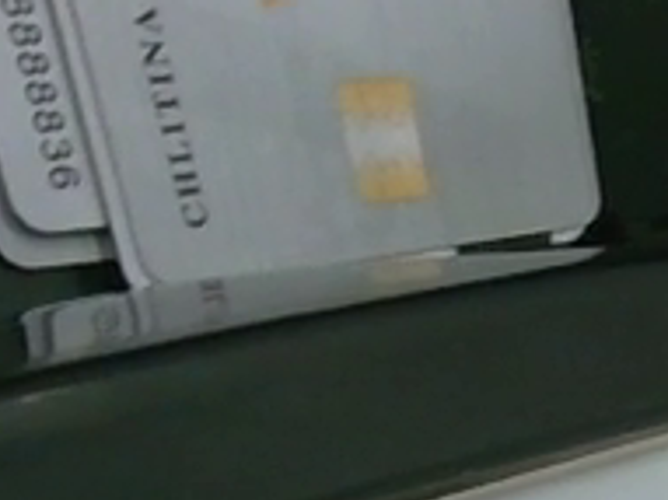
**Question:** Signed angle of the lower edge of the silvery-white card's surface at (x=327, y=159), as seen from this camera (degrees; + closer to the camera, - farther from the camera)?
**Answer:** 5

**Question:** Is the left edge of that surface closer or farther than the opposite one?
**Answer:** closer

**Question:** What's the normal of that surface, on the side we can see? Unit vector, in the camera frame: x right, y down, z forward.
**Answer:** x=0.47, y=-0.04, z=-0.88

